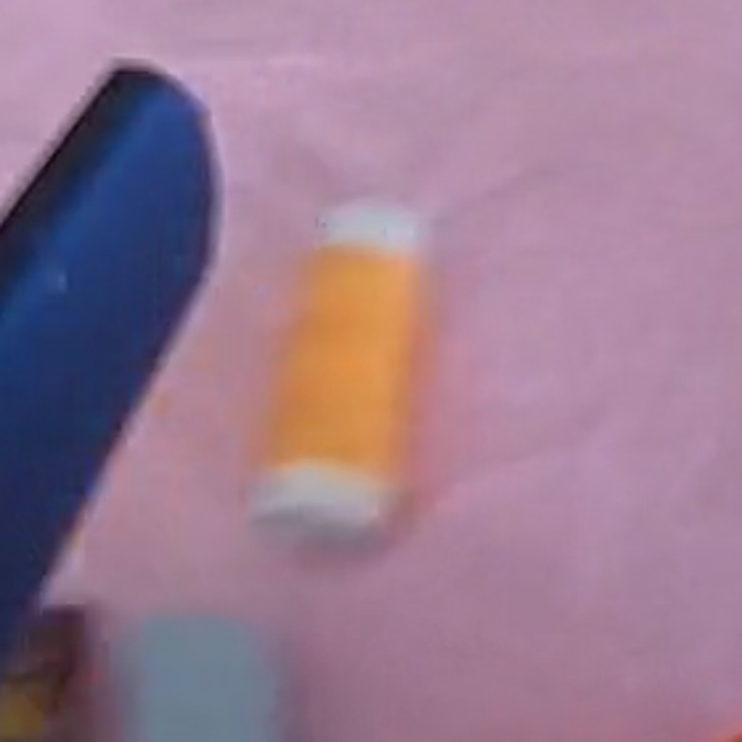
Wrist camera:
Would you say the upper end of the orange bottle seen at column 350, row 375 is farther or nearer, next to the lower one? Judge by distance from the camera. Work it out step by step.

Ends: upper column 382, row 204; lower column 320, row 546
Axis, lower to upper (right, down, forward): x=0.17, y=-0.85, z=0.50
Result: Farther.

